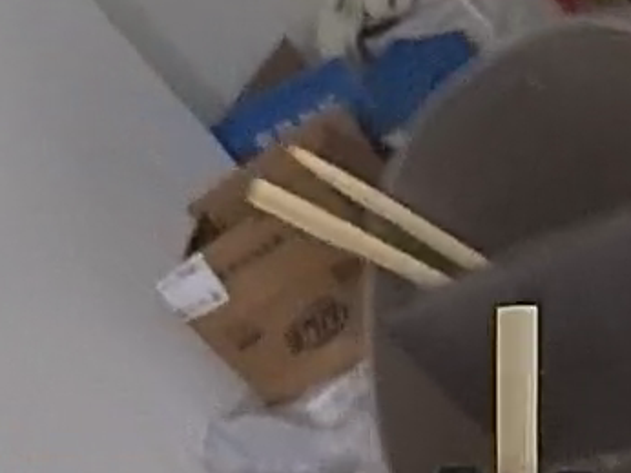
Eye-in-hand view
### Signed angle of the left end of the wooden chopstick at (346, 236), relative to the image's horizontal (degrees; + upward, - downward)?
26

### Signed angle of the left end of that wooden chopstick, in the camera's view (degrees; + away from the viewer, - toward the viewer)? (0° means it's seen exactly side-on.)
6

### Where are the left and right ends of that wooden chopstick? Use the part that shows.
(250, 188) and (444, 284)

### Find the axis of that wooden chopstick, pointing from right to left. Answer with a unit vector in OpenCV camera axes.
[-0.89, -0.44, 0.13]

